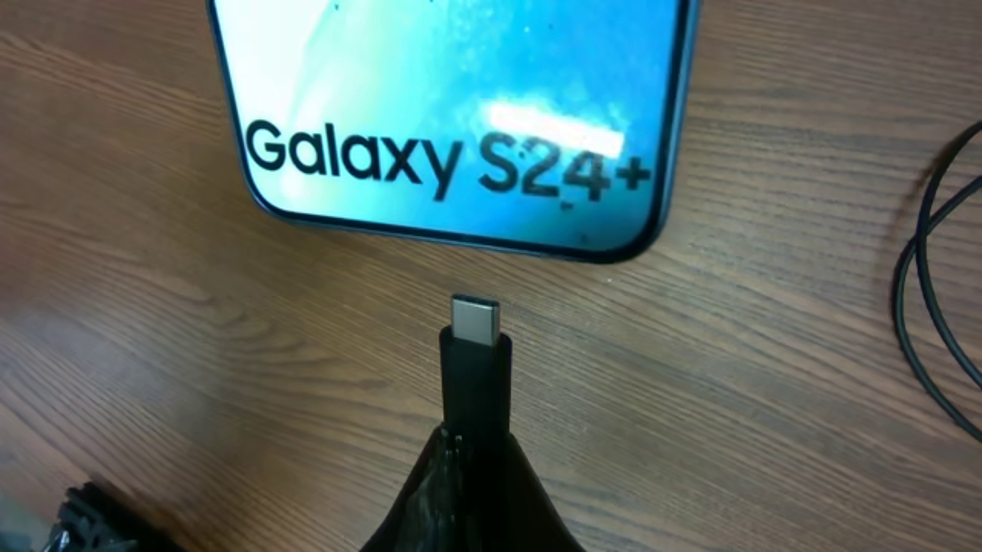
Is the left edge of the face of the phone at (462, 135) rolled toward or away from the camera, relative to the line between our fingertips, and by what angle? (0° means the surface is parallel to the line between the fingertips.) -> away from the camera by 21 degrees
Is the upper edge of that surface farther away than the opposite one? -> nope
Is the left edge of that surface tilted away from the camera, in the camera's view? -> yep
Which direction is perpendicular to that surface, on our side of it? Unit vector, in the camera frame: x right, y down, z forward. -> [-0.35, 0.38, -0.85]
